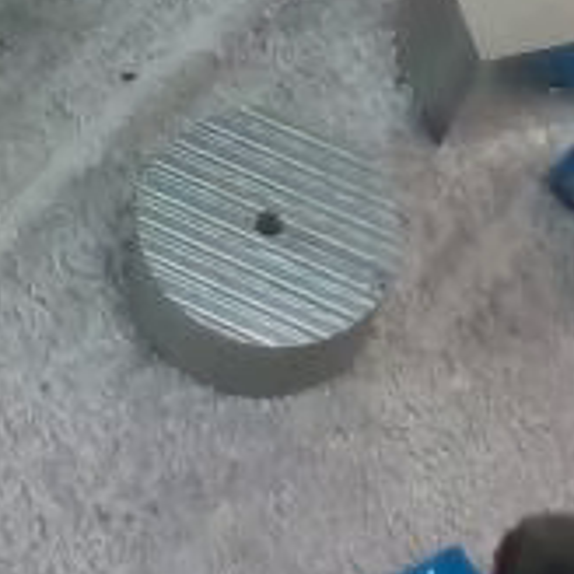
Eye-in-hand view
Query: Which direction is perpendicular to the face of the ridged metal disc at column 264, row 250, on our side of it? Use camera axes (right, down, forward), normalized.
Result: (0.11, -0.34, -0.93)
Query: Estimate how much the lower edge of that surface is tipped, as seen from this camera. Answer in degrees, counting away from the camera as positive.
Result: -21
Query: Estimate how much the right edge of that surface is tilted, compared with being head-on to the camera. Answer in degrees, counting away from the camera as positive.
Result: 6
